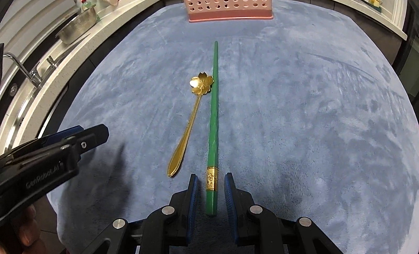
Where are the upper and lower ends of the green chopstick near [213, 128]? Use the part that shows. [216, 41] and [210, 216]
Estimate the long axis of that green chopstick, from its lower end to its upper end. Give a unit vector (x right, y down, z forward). x=0.04, y=-0.85, z=0.53
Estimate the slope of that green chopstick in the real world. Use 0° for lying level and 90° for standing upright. 1°.
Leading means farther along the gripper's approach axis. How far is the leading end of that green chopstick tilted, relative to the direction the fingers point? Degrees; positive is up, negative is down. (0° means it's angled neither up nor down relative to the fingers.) 48
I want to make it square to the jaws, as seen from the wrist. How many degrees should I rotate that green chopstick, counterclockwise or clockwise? Turn it 3° counterclockwise.
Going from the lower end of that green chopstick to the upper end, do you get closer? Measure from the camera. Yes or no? No.
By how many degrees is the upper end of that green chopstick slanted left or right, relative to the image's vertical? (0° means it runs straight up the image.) 2° right.
